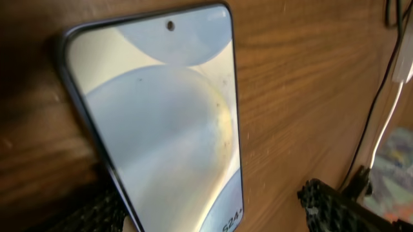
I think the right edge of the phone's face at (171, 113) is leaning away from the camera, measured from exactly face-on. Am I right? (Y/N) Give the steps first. Normal (right, down, forward): x=0.67, y=0.26, z=-0.70
Result: Y
